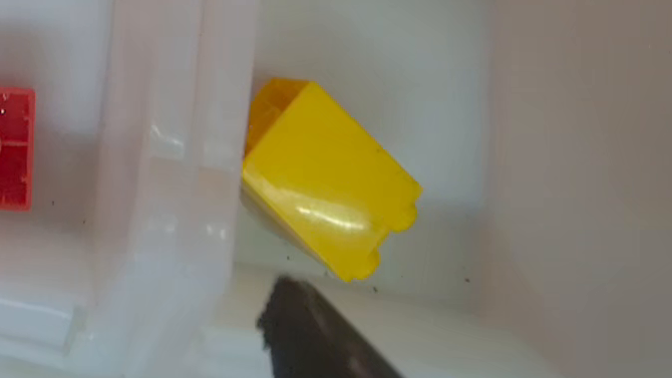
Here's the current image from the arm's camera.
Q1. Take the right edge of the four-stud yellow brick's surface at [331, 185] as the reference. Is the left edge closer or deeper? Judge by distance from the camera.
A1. closer

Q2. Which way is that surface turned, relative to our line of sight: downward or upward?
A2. down

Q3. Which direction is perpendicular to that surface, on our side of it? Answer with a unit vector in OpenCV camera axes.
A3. [0.38, 0.16, -0.91]

